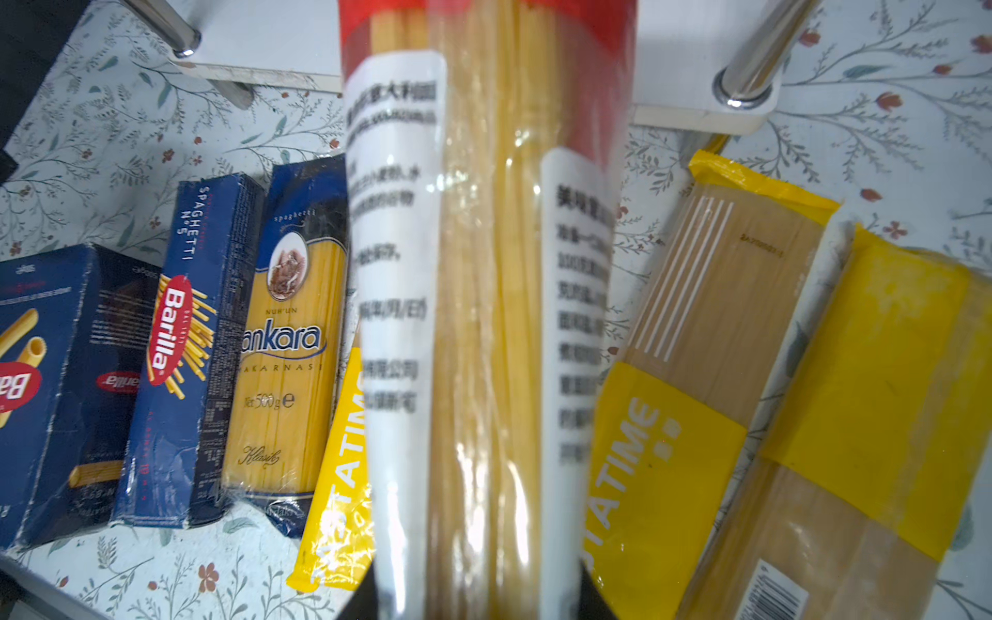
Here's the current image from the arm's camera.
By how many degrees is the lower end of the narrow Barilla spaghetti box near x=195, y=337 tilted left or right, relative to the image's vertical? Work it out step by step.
Ends: lower x=165, y=531; upper x=221, y=167
Result: 9 deg left

